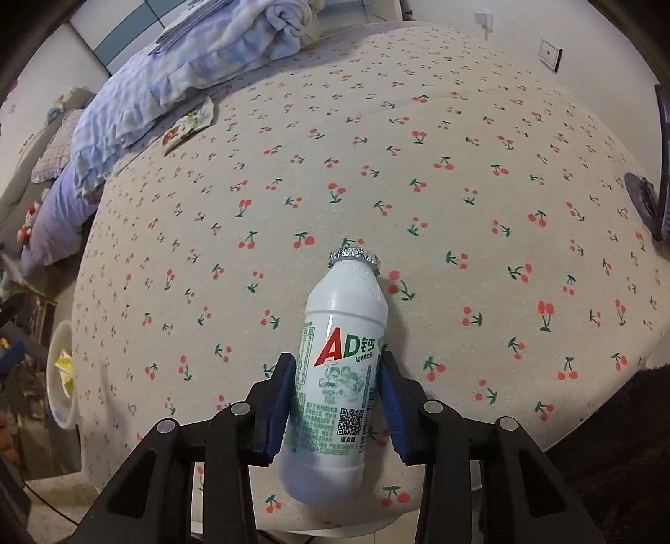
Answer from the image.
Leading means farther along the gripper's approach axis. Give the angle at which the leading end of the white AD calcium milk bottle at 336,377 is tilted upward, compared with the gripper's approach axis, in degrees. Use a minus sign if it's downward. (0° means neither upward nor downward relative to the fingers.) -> 61
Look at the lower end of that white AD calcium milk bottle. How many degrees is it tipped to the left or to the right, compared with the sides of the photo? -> 7 deg to the left.
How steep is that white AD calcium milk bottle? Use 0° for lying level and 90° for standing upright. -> 3 deg.
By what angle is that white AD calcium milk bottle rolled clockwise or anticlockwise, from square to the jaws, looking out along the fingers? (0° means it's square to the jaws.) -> 8 deg clockwise.
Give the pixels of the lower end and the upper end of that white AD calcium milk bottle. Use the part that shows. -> 318,505 and 352,246
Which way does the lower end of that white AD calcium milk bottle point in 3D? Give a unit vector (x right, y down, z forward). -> (-0.13, 0.94, -0.32)
